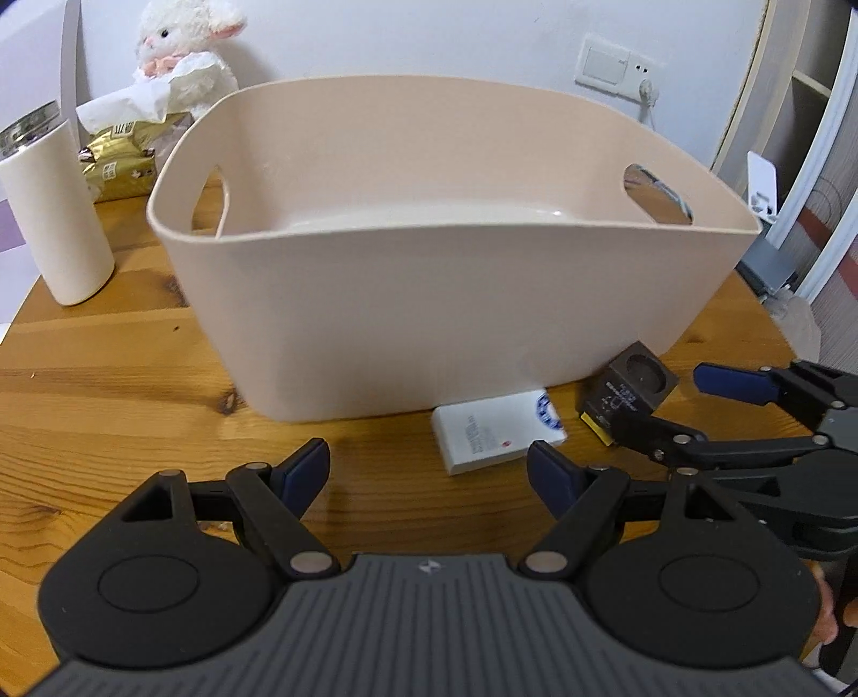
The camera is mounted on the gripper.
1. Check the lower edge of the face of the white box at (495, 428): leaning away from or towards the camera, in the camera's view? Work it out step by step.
Normal (right, down, forward): [0.11, -0.60, -0.79]
Result: towards
